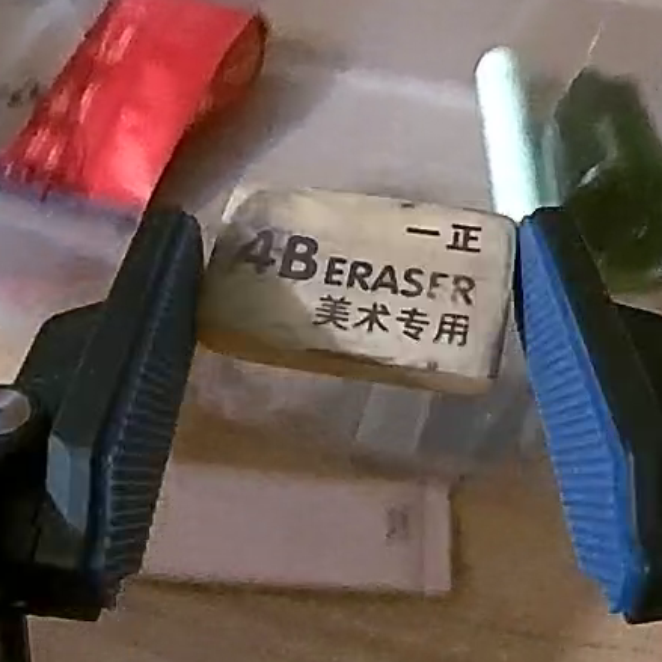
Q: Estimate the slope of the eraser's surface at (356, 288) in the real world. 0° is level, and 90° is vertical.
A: 21 deg.
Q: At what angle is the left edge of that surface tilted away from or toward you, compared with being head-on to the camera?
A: 1 deg away.
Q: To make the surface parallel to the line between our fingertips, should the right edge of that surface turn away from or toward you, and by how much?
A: Turn it 2 deg away from me.
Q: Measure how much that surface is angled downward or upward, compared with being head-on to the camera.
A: 16 deg up.
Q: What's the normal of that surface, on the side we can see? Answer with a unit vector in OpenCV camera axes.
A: x=-0.05, y=-0.24, z=-0.97
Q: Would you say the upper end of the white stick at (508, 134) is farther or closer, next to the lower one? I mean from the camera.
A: Farther.
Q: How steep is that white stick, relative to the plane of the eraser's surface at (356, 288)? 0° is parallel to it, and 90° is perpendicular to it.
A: 22 deg.
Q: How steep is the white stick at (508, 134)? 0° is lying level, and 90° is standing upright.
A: 1 deg.
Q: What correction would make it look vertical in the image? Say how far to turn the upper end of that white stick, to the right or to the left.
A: Turn it 10 deg right.
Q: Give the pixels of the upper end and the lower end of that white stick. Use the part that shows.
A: (493, 47) and (523, 220)
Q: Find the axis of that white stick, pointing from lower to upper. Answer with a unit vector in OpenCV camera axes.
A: x=0.03, y=-0.81, z=0.58
